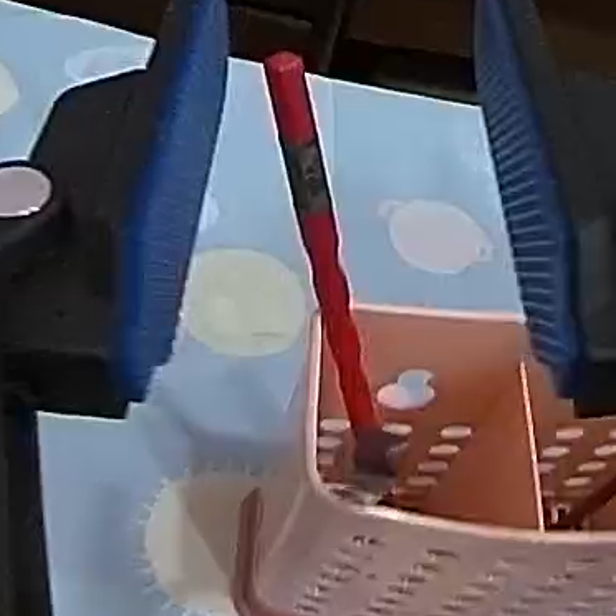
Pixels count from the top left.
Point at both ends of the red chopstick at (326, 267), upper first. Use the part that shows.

(280, 52) and (377, 477)

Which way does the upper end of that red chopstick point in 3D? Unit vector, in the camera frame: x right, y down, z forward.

(-0.17, -0.76, -0.63)

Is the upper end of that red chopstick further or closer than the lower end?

closer

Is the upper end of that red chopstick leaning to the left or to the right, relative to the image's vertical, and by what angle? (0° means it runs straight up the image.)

left by 13°

